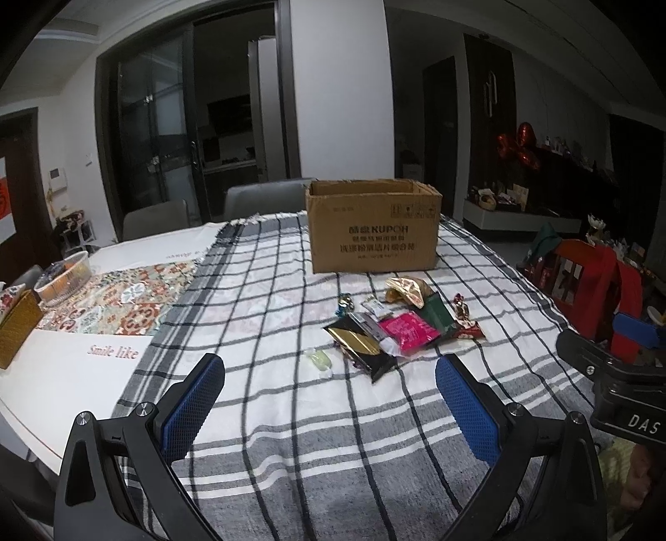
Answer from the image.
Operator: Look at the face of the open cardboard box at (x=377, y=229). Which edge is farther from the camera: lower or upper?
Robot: Lower
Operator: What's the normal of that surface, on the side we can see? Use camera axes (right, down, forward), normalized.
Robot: x=0.04, y=0.51, z=-0.86
